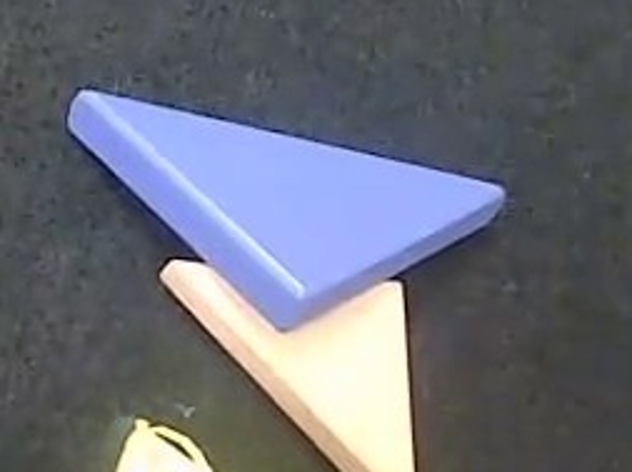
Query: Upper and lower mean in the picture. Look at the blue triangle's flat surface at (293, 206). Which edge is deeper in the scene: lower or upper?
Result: the upper edge
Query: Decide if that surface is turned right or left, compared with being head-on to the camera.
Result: right
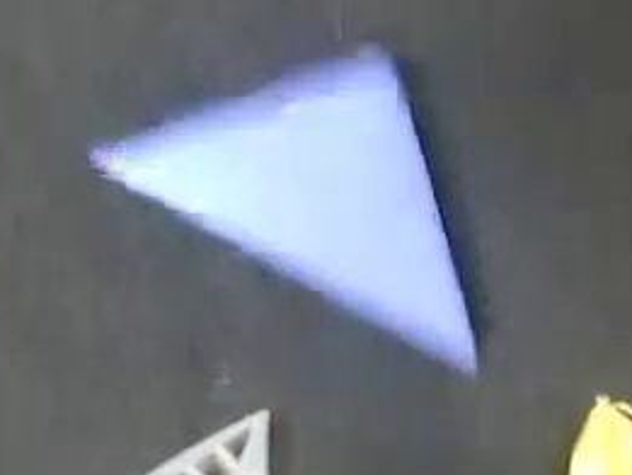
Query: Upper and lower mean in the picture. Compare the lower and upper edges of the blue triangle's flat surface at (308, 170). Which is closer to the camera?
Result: the upper edge
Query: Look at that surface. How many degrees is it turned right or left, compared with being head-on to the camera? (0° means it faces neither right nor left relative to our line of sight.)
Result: left by 1°
